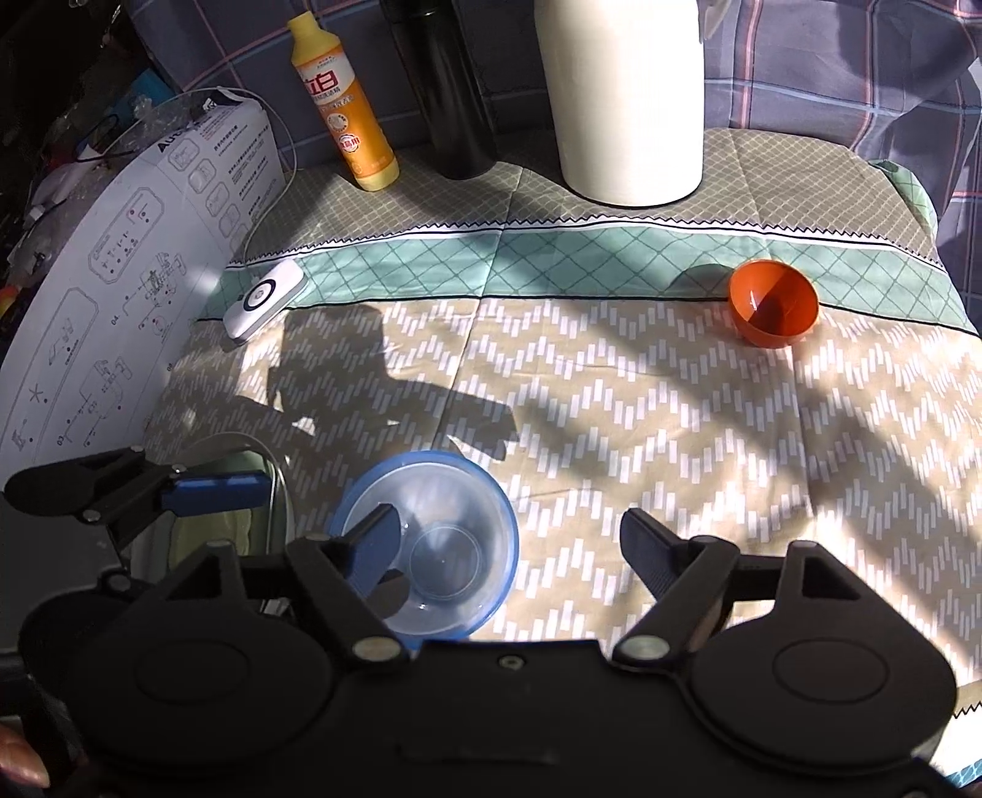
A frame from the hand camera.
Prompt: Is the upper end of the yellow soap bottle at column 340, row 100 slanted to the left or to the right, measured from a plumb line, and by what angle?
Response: Left by 2 deg

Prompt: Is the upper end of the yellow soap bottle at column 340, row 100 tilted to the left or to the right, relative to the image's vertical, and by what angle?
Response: Left by 27 deg

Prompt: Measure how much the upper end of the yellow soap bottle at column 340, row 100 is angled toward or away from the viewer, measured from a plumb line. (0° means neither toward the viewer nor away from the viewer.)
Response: Away by 2 deg

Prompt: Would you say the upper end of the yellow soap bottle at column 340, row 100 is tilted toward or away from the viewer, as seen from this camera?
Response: Toward

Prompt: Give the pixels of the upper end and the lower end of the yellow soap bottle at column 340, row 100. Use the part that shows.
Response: column 297, row 16 and column 385, row 187

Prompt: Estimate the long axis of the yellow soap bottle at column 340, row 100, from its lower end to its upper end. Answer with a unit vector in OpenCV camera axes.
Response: [-0.28, -0.52, -0.81]

